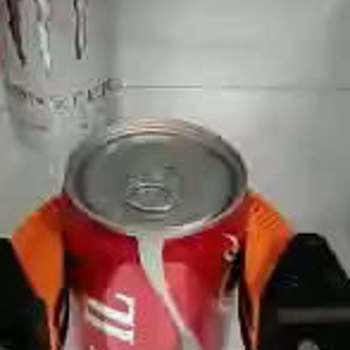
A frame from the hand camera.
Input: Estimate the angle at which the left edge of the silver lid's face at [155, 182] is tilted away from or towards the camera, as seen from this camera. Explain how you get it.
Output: Normal (right, down, forward): x=0.06, y=-0.79, z=-0.61
Result: Towards by 3 degrees
